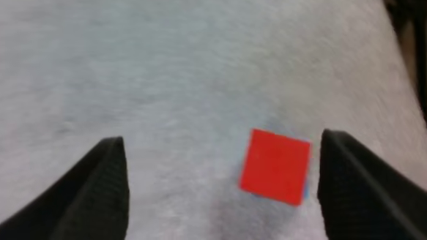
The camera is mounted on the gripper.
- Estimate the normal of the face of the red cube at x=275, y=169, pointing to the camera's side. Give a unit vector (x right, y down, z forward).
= [-0.12, -0.17, -0.98]
